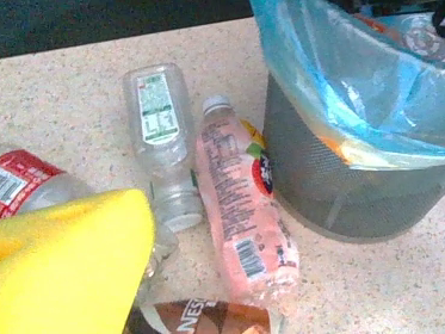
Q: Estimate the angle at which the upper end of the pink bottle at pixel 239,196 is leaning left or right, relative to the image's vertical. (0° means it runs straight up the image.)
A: 15° left
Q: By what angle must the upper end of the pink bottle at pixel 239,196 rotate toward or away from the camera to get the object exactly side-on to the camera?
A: turn it 26° toward the camera
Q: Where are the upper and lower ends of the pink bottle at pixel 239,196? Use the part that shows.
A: 212,96 and 269,305
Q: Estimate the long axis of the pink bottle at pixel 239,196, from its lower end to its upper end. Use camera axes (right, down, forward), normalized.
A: x=-0.24, y=-0.85, z=0.47
